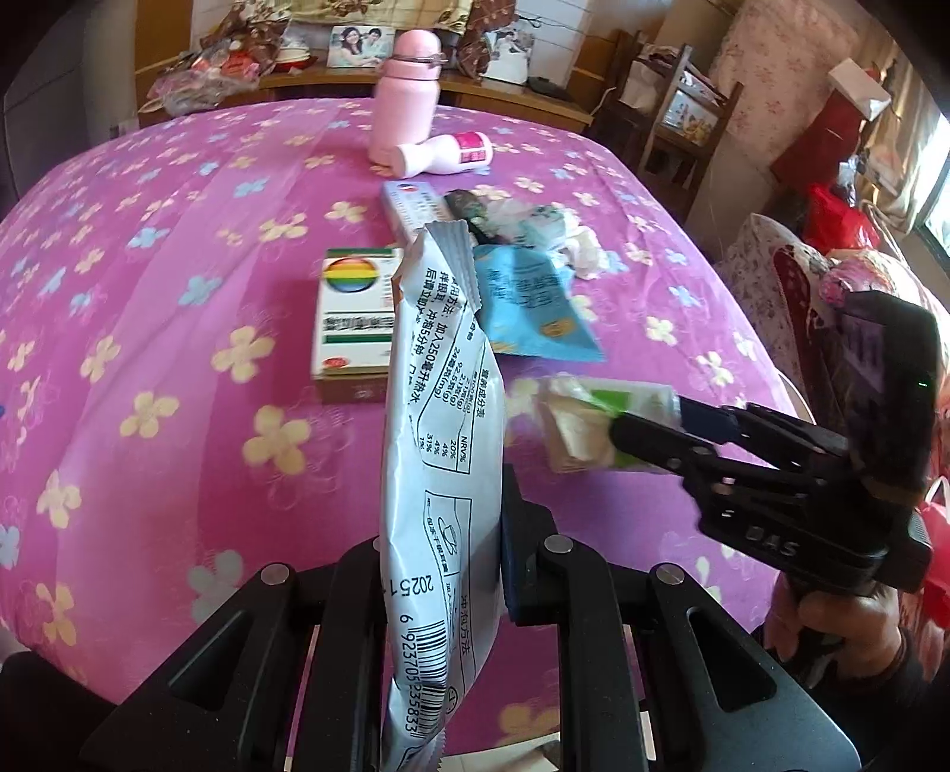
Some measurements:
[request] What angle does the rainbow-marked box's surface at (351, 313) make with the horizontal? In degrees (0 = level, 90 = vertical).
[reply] 1°
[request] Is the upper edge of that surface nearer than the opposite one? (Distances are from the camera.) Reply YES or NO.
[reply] NO
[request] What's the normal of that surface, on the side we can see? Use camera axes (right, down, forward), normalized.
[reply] x=0.24, y=-0.54, z=-0.81
